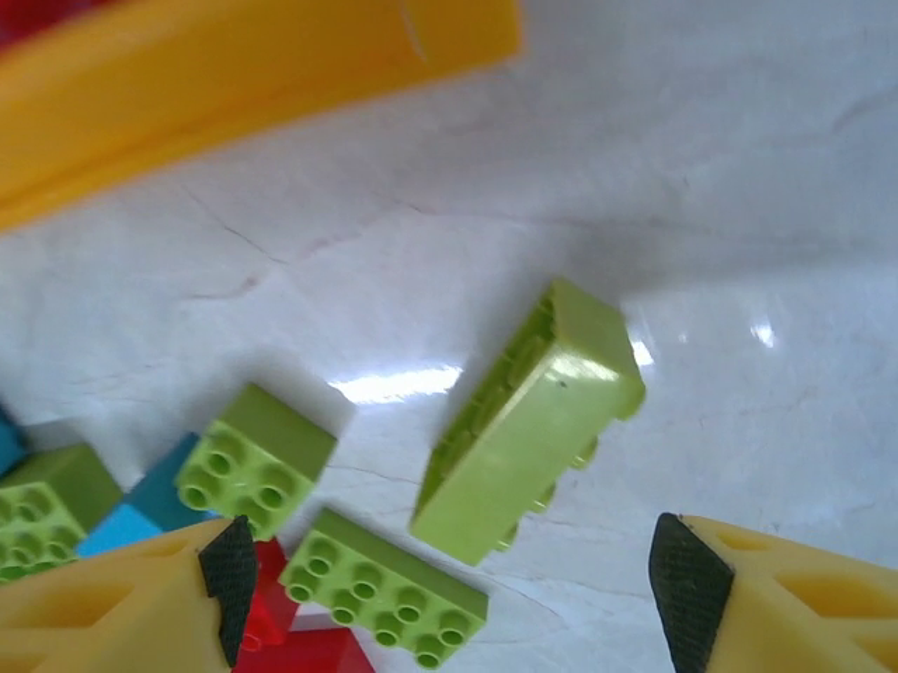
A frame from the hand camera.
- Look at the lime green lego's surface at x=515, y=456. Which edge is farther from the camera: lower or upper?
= Lower.
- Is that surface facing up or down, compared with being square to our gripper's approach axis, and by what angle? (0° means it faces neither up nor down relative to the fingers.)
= 1 degree down.
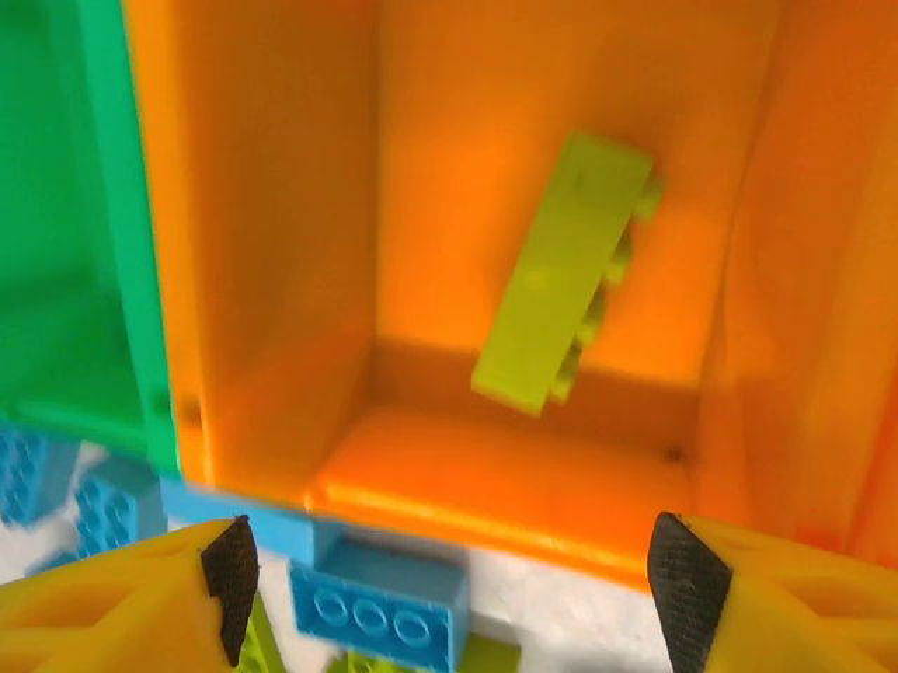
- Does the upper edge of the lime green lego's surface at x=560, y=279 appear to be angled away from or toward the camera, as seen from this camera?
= Toward.
